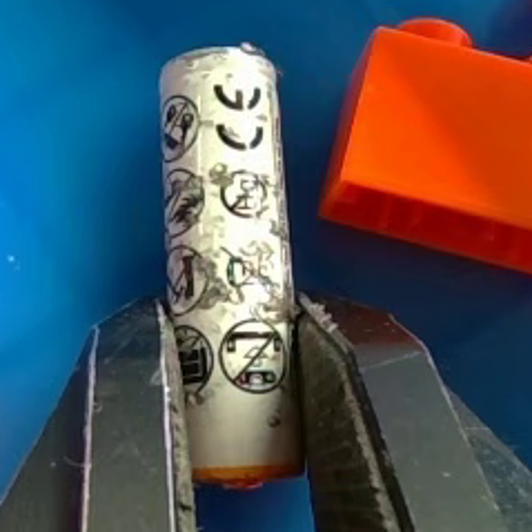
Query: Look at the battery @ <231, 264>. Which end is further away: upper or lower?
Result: upper
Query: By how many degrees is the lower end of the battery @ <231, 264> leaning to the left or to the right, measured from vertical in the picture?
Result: right by 4°
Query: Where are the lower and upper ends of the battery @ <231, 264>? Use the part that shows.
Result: <245, 483> and <217, 47>
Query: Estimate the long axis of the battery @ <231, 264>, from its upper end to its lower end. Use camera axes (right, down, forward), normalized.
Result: [0.07, 0.93, -0.36]
